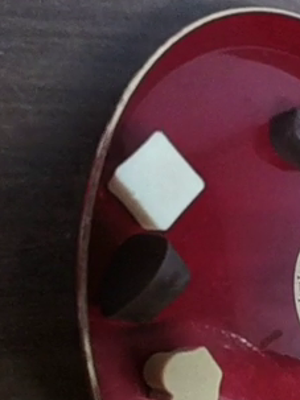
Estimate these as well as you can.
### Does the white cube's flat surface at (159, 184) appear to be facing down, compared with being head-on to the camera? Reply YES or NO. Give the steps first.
Normal (right, down, forward): [0.47, -0.25, -0.84]
Result: NO

